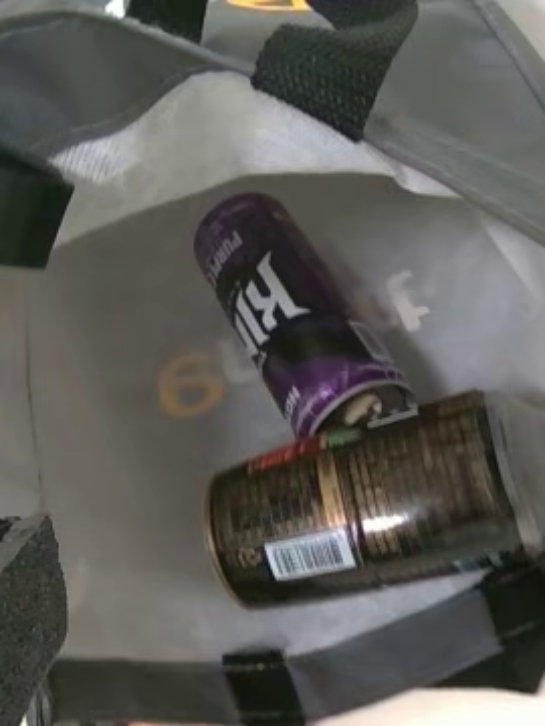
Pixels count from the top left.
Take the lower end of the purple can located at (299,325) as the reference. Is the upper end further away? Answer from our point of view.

Yes.

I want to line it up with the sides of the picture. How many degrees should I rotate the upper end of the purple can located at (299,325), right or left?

Turn it 33° right.

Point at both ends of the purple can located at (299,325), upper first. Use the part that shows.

(220,203) and (372,440)

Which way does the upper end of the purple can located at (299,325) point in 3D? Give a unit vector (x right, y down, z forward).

(-0.37, -0.64, 0.67)

